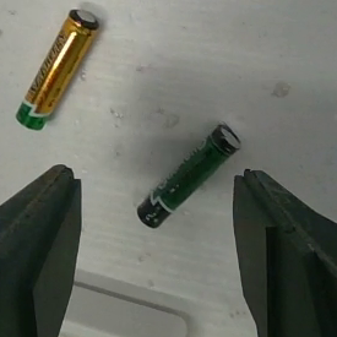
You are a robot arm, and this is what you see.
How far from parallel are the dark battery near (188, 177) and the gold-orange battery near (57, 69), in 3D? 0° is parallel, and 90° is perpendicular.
9 degrees
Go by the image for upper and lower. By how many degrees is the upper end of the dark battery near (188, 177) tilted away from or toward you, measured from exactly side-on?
26 degrees toward
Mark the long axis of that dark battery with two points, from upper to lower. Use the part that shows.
(233, 131) and (143, 223)
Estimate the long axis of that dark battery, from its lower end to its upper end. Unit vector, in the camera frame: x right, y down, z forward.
[0.62, -0.65, -0.44]
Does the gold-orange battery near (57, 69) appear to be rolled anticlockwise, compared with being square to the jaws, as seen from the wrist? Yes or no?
no
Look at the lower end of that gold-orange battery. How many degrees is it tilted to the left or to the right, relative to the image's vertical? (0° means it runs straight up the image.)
27 degrees left
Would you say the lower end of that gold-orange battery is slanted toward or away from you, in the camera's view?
away
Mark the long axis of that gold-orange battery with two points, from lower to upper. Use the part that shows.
(27, 128) and (87, 10)
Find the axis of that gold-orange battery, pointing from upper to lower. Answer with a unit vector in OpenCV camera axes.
[-0.50, 0.74, 0.45]
